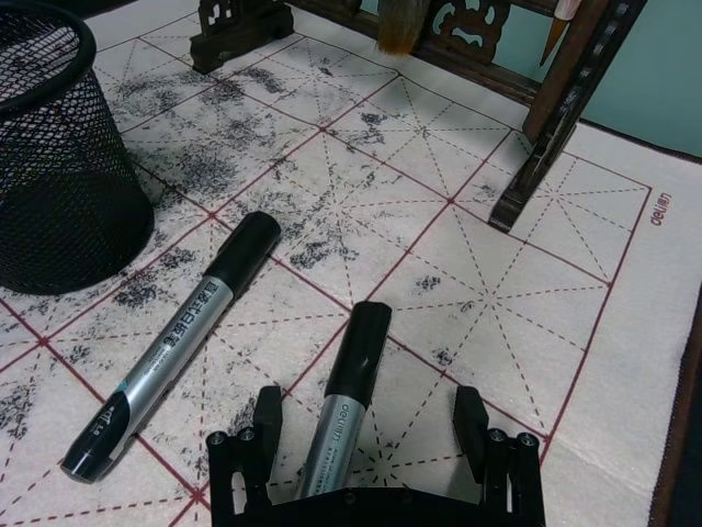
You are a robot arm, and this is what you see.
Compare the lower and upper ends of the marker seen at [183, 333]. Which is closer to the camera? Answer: Lower.
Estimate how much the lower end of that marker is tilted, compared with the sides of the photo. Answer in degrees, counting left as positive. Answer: 37
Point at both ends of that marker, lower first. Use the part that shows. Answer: [73, 477] and [271, 217]
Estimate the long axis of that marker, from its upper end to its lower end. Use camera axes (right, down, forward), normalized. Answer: (-0.40, 0.71, -0.58)
